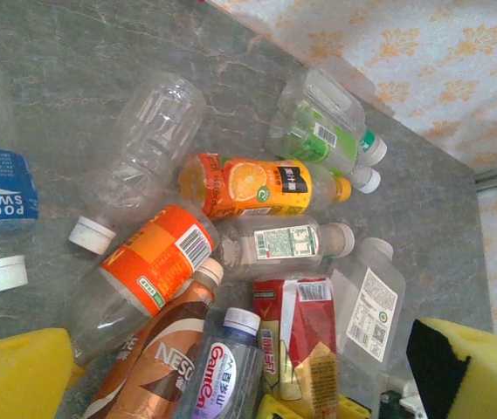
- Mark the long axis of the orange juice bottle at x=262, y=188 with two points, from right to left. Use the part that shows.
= x=350, y=191 and x=178, y=185
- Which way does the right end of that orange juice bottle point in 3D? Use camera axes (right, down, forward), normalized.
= [0.82, -0.01, 0.57]
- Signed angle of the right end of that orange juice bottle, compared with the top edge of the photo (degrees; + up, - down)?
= -2
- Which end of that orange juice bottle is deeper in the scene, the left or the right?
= right
